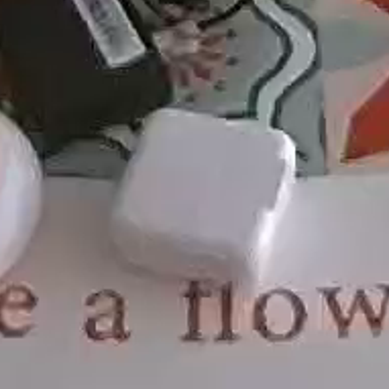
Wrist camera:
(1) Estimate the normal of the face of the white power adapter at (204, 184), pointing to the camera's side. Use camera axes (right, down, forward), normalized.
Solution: [-0.01, -0.42, -0.91]
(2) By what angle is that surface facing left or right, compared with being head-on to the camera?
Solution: 0 deg
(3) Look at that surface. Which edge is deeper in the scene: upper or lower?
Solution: the upper edge
